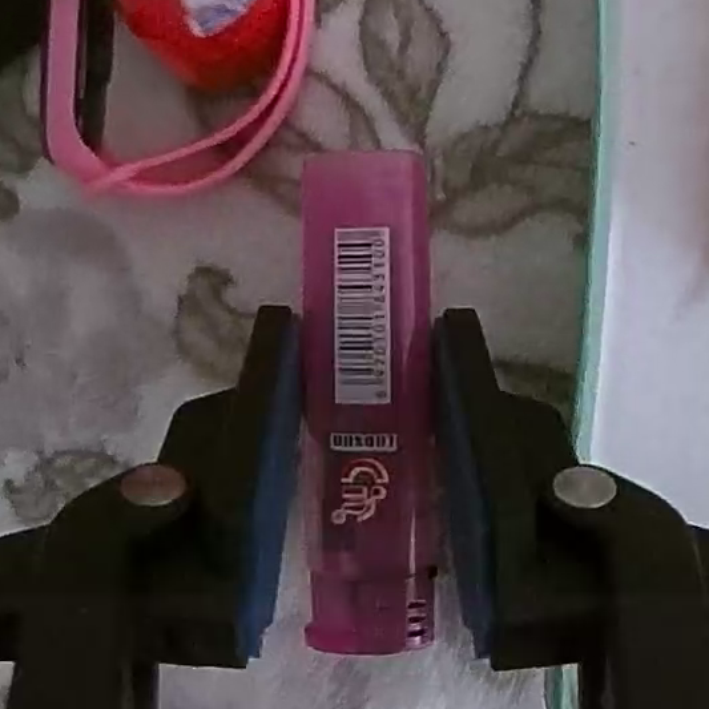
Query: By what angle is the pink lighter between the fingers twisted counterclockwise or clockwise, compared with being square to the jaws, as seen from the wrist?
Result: Counterclockwise by 4°
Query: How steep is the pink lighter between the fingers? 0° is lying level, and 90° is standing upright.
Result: 3°
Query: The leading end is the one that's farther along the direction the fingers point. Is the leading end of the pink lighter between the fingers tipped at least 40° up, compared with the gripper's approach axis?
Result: Yes
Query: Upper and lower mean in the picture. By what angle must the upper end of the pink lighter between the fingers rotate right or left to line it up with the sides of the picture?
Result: Turn it right by 3°
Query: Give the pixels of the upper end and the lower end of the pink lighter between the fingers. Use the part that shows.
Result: [355, 152] and [382, 654]
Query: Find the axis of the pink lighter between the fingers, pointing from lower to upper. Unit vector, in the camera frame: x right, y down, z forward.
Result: x=-0.05, y=-1.00, z=-0.06
